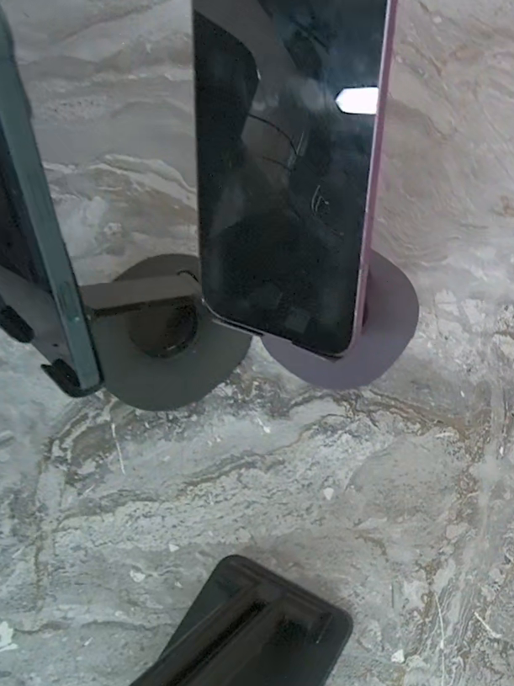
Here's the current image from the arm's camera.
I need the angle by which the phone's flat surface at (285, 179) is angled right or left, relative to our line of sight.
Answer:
left by 27 degrees
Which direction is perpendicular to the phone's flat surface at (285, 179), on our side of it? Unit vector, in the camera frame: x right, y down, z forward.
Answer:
(-0.49, 0.32, -0.81)
